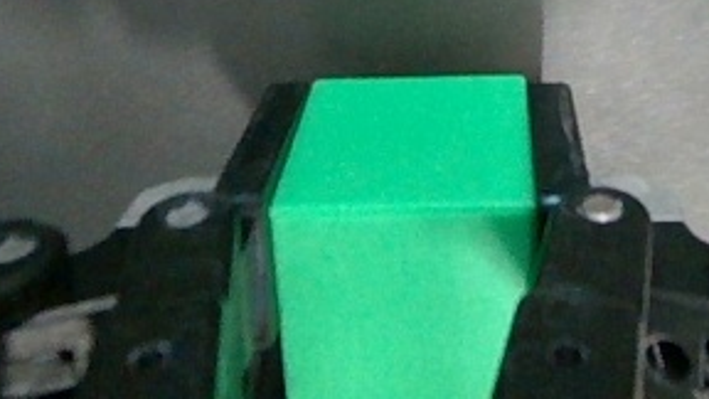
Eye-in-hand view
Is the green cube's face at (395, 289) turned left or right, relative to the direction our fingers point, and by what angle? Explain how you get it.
Normal (right, down, forward): (-0.14, 0.57, -0.81)
Fingers: (0.12, -0.45, 0.89)
Result: 2 deg left.
